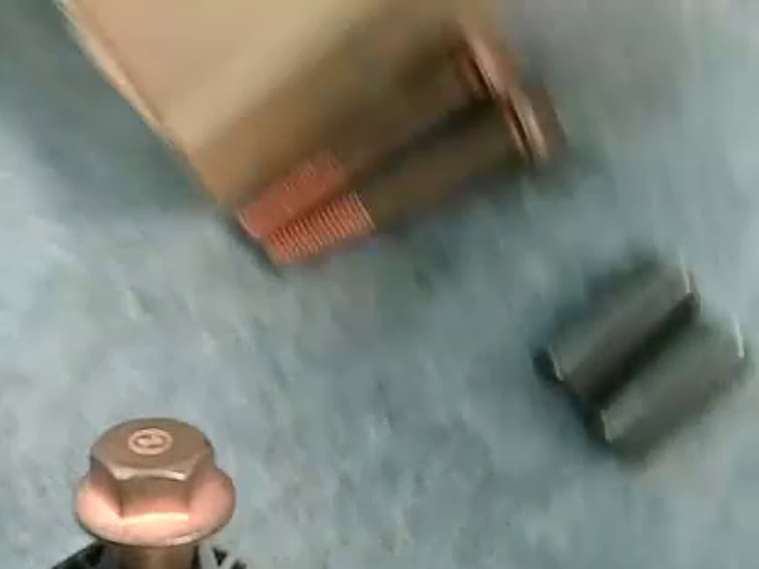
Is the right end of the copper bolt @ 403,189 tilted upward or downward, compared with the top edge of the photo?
Up.

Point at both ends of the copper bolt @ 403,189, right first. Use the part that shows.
554,109 and 270,259

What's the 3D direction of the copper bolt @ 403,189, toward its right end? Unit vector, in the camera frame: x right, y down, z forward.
[0.90, -0.43, -0.03]

